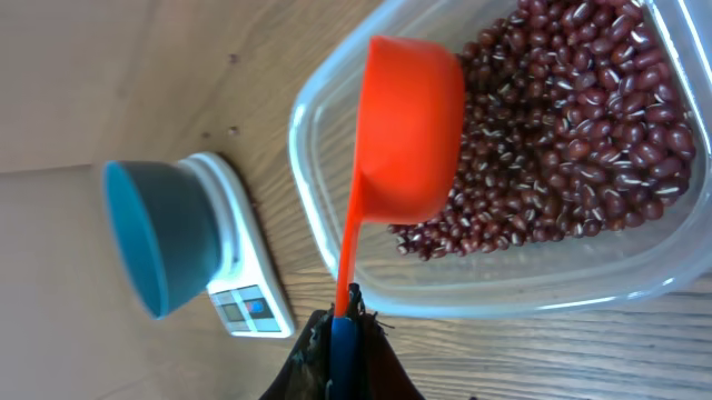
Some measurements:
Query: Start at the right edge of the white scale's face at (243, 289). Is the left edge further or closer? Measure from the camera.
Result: Further
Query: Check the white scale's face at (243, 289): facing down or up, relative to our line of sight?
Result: Down
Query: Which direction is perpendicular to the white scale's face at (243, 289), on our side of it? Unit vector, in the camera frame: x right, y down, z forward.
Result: (-0.64, 0.31, -0.70)
